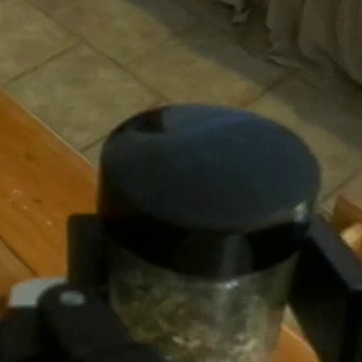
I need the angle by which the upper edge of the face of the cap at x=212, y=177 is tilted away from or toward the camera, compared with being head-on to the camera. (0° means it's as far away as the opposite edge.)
51° away
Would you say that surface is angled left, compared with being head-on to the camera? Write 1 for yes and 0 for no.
0
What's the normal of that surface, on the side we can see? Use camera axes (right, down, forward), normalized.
[0.11, -0.76, -0.64]
